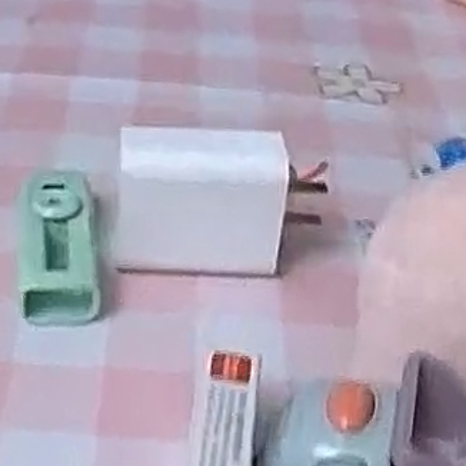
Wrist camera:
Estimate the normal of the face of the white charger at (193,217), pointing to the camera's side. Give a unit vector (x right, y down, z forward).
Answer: x=0.05, y=0.54, z=-0.84
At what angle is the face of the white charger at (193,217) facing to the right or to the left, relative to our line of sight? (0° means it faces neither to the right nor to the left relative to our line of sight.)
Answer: right by 2°
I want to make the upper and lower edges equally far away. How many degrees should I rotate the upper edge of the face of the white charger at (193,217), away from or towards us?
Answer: turn it away from us by 32°
